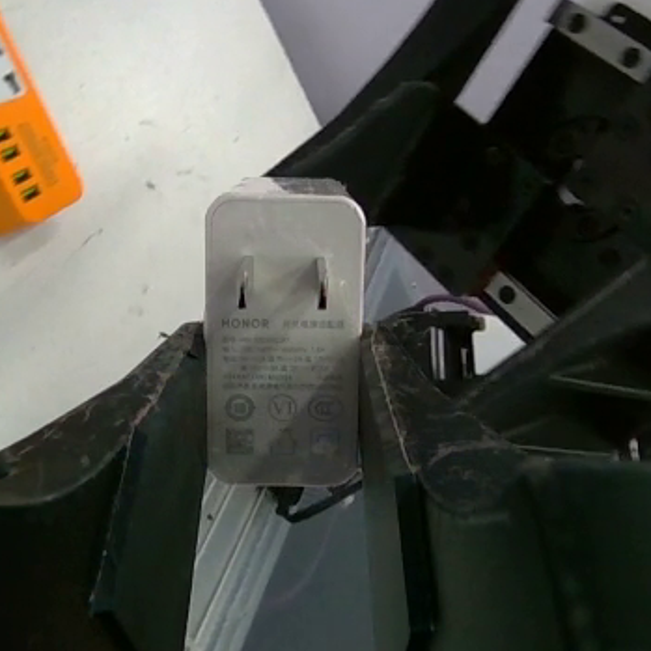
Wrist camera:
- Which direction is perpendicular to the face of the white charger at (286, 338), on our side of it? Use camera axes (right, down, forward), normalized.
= (0.06, 0.16, -0.99)
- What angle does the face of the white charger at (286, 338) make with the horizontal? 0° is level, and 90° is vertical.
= 60°
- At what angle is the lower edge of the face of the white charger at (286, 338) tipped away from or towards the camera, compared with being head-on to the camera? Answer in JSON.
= {"direction": "away", "degrees": 10}
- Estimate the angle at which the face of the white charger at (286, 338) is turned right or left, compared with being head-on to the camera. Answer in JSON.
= {"direction": "right", "degrees": 1}
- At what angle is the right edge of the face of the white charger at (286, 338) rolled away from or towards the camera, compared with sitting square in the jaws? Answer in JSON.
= {"direction": "away", "degrees": 3}
